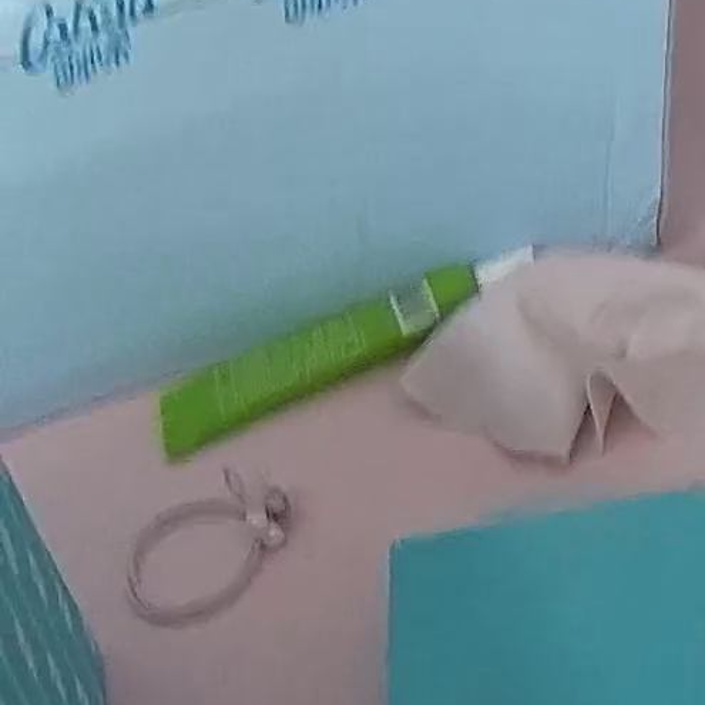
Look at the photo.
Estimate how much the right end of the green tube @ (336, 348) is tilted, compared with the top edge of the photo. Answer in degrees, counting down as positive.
-26
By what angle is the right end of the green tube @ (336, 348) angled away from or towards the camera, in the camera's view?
1° towards
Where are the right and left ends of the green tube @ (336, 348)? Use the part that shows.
(521, 264) and (159, 442)
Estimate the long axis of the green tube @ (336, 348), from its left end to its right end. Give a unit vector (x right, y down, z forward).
(0.92, -0.39, 0.00)
